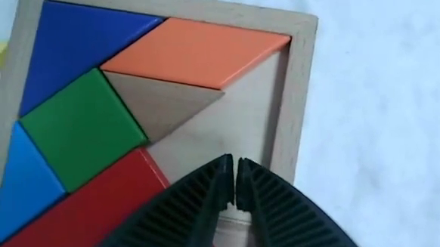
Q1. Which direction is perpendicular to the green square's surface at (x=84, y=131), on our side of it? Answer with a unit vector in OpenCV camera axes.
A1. x=-0.04, y=-0.10, z=-0.99

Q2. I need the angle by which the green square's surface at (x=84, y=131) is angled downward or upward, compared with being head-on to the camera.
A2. up by 5 degrees

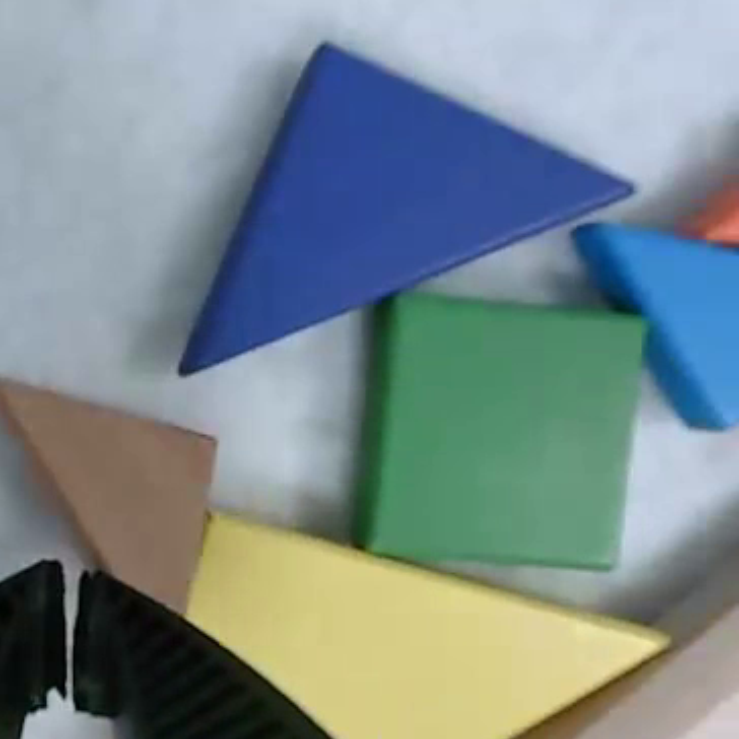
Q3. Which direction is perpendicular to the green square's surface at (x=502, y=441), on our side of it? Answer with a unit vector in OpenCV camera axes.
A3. x=0.30, y=0.02, z=-0.95

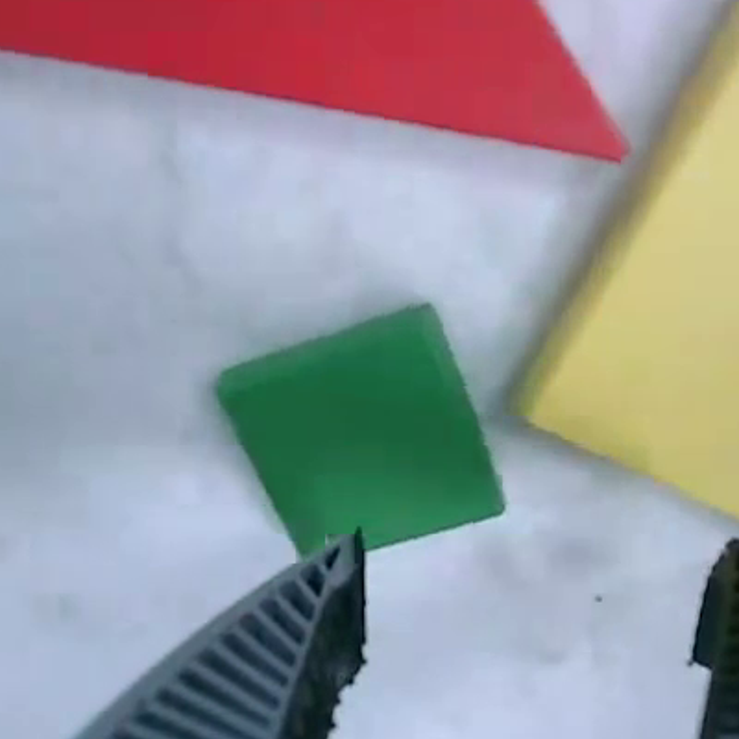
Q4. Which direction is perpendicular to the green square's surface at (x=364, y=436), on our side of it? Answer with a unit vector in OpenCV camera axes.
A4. x=-0.06, y=0.43, z=-0.90

